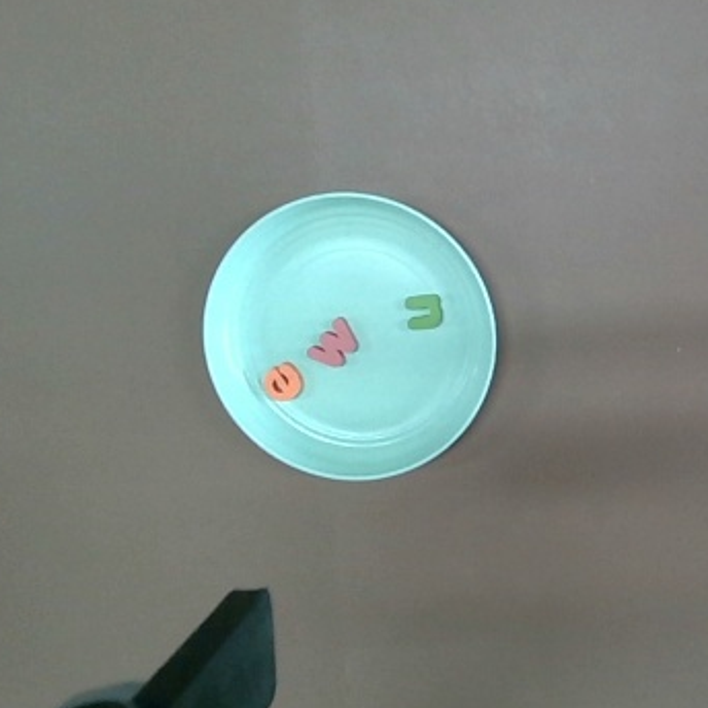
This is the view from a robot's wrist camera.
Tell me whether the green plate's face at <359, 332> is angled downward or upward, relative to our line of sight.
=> down
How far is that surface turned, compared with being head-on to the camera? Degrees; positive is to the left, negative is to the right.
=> 15
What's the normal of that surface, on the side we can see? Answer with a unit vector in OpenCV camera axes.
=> (-0.26, 0.18, -0.95)
